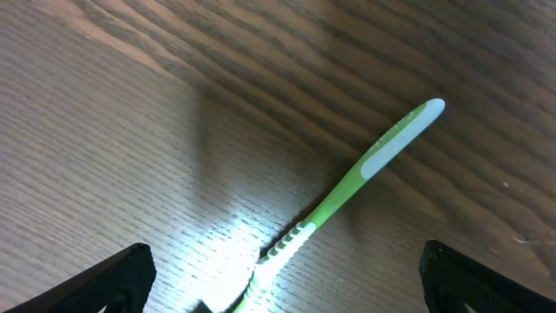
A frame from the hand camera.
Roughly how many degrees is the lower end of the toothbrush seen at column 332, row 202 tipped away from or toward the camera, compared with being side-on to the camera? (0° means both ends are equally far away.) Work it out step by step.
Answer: Ends: lower column 229, row 306; upper column 436, row 95
Axis, upper to lower (right, down, forward): [-0.68, 0.73, 0.11]
Result: 7° away
